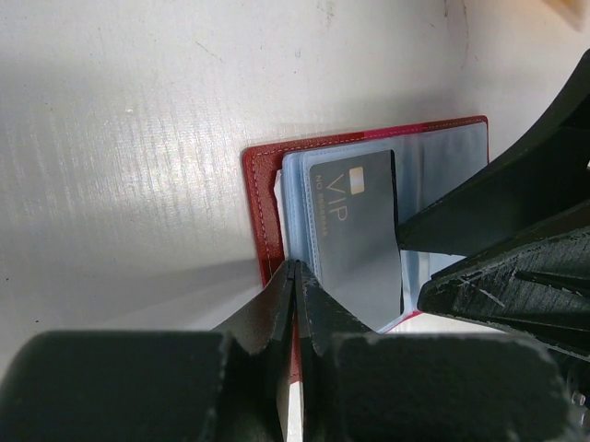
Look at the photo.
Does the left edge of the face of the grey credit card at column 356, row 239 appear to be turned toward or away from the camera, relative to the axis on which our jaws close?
toward
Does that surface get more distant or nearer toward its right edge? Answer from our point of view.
more distant
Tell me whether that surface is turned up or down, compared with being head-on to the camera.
down
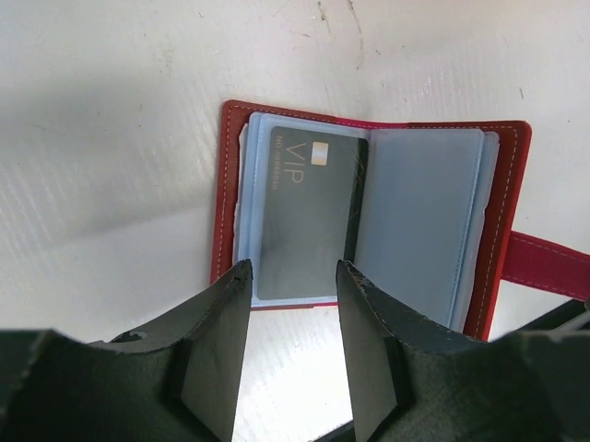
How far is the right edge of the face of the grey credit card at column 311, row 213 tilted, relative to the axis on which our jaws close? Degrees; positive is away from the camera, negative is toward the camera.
20
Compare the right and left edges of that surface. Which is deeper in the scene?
right
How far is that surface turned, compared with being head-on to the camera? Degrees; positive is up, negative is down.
-8
